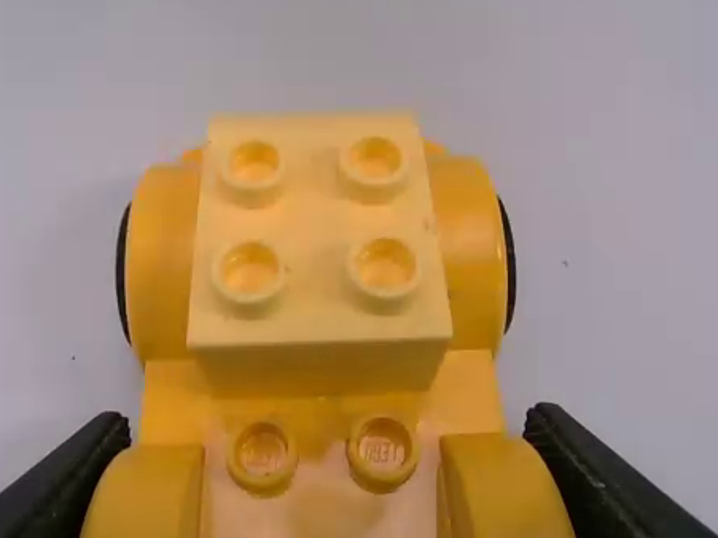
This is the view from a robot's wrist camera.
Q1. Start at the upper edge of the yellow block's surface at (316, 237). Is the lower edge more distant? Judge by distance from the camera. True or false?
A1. false

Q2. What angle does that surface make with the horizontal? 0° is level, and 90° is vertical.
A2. 0 deg

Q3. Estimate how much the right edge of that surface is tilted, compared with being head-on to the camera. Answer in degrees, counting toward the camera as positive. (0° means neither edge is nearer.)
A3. 0

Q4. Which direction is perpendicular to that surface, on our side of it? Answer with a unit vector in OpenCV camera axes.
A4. [0.06, -0.44, -0.90]

